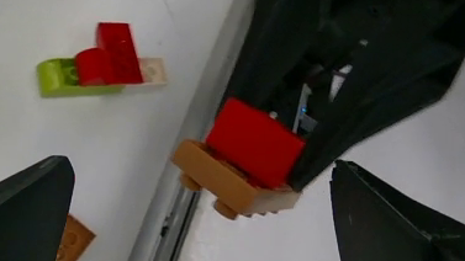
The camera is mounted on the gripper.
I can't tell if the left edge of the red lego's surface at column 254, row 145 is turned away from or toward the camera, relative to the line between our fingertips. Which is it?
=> away
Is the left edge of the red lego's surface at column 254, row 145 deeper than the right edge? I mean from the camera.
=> yes
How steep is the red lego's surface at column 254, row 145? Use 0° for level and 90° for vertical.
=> 52°
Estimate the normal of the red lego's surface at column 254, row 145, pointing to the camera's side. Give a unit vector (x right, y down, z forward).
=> x=-0.31, y=-0.13, z=-0.94
